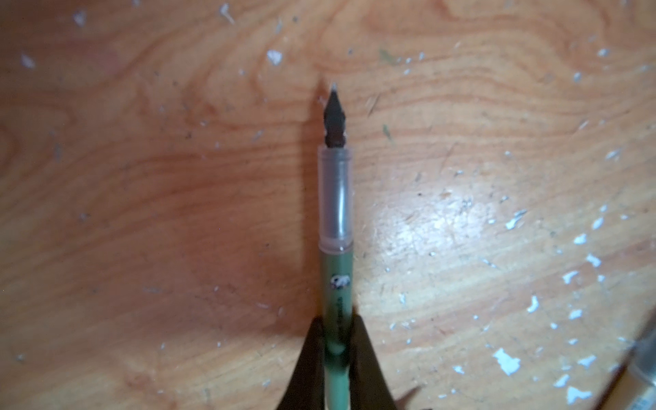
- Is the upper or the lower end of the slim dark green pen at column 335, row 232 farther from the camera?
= the lower end
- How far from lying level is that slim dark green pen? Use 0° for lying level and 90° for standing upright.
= 5°
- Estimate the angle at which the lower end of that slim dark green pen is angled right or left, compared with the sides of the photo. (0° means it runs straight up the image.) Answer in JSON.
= {"direction": "right", "degrees": 1}
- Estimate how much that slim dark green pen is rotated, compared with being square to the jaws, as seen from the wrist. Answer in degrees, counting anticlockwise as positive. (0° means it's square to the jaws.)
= 1
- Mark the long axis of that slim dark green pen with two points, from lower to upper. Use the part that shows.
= column 337, row 409 and column 334, row 84
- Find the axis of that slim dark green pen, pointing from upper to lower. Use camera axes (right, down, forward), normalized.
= x=0.02, y=0.96, z=0.28
